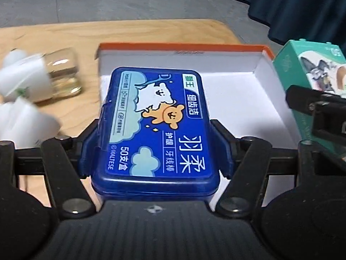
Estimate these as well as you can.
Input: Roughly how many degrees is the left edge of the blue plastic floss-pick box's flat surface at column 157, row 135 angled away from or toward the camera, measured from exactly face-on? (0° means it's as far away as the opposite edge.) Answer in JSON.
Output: {"direction": "toward", "degrees": 3}
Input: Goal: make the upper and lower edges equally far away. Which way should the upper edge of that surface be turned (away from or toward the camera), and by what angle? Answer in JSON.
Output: {"turn": "toward", "degrees": 39}
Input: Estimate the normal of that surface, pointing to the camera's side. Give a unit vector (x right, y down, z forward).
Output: (0.09, -0.65, -0.76)
